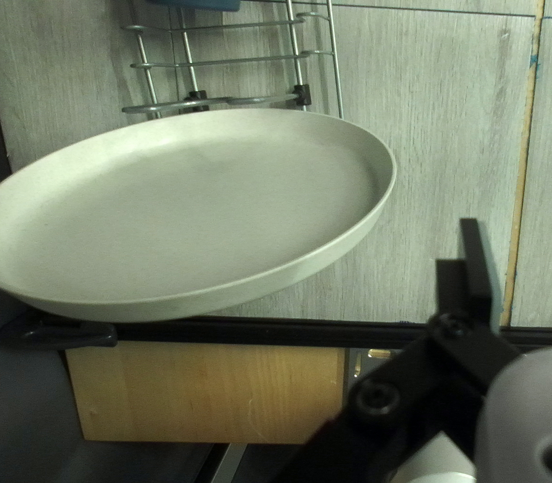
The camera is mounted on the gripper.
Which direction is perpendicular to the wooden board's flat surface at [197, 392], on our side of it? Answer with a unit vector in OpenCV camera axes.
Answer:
x=-0.26, y=0.32, z=-0.91
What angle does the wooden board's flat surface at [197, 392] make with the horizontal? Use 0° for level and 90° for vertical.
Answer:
0°
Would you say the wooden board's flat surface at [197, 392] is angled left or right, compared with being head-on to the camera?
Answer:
Left
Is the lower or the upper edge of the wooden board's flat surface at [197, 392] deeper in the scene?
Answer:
The lower edge
